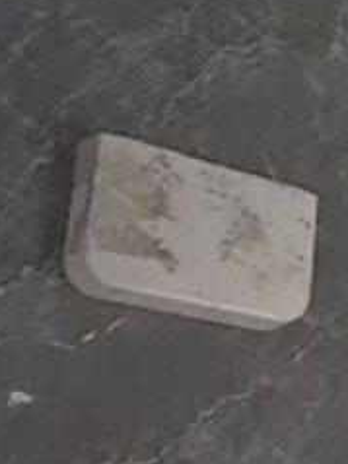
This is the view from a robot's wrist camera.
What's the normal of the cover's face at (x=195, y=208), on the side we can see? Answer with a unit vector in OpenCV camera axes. x=0.47, y=-0.23, z=-0.85
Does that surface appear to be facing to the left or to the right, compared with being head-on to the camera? To the right
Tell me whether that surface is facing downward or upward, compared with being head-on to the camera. Upward
